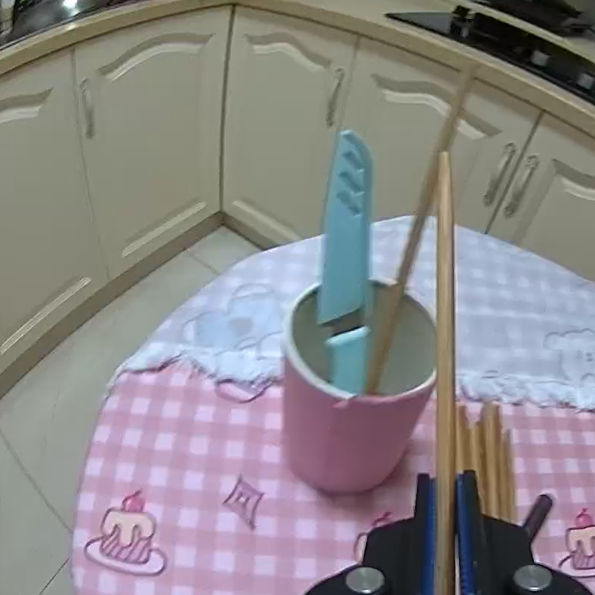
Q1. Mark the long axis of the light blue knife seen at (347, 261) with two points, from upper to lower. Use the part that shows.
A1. (354, 130) and (347, 393)

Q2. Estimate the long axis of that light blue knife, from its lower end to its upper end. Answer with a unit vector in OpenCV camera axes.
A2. x=-0.03, y=-0.97, z=-0.24

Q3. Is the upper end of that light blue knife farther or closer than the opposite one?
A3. closer

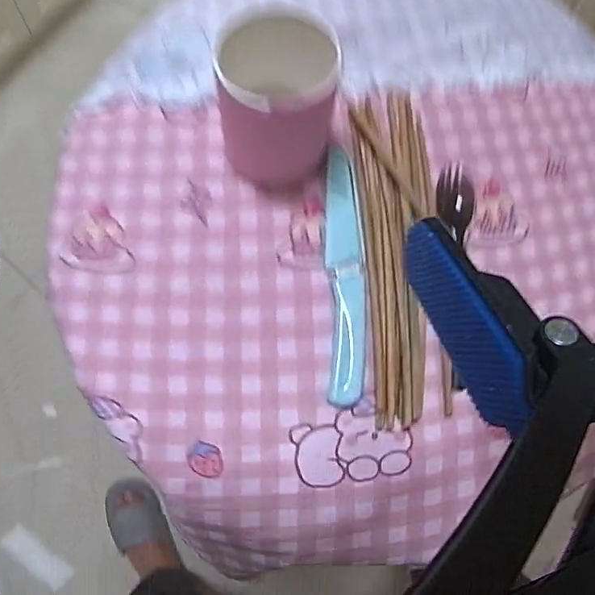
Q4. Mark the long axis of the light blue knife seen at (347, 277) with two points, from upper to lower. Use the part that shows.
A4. (335, 145) and (352, 408)

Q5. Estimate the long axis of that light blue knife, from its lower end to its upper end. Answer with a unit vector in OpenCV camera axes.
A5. x=-0.04, y=-0.98, z=0.20

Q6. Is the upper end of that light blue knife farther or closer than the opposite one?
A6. farther

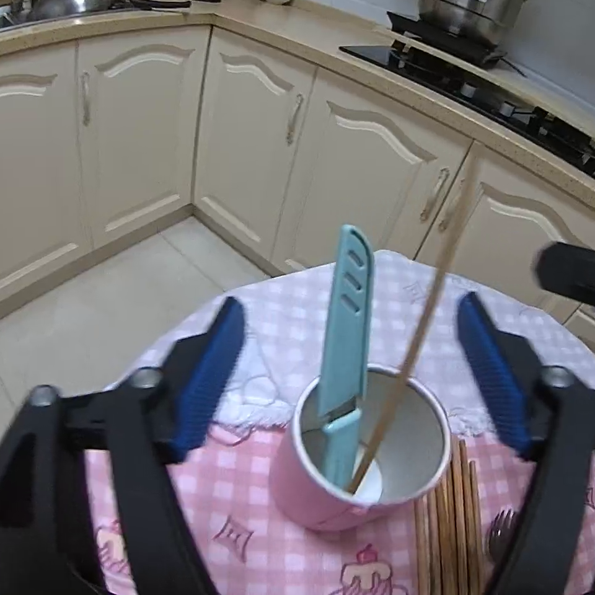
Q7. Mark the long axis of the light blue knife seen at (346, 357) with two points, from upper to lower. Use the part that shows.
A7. (357, 225) and (334, 487)

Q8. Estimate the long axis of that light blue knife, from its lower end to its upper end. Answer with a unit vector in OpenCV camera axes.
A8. x=0.06, y=-0.96, z=-0.29

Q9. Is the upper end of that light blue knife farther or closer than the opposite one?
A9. closer

